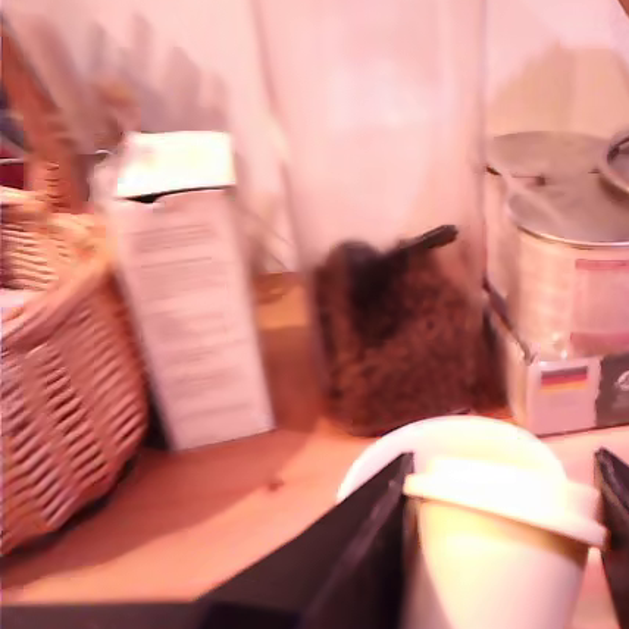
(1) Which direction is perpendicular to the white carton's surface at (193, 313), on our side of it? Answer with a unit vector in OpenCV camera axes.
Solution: x=0.16, y=0.47, z=-0.87
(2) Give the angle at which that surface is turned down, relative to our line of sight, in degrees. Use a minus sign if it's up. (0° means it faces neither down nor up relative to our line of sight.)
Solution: 28
